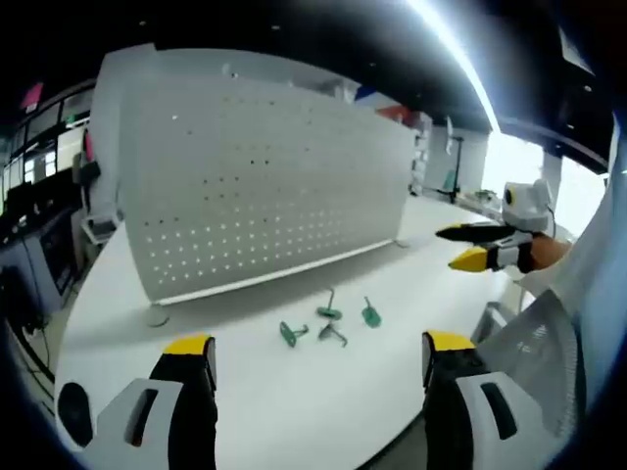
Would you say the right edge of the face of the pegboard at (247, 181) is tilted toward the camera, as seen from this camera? nope
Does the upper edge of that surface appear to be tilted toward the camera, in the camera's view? yep
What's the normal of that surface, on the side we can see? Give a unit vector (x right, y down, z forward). (0.58, 0.35, -0.74)
